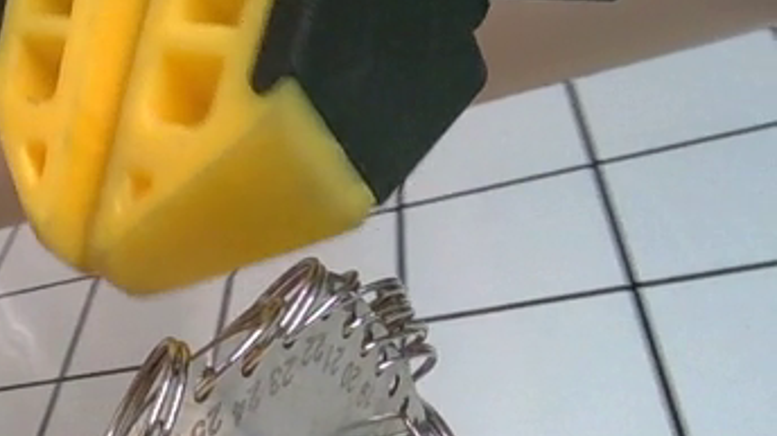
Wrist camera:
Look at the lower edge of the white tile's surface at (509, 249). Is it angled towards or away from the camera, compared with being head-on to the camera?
Towards.
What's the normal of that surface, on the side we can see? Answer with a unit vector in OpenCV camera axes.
(-0.26, -0.78, -0.57)
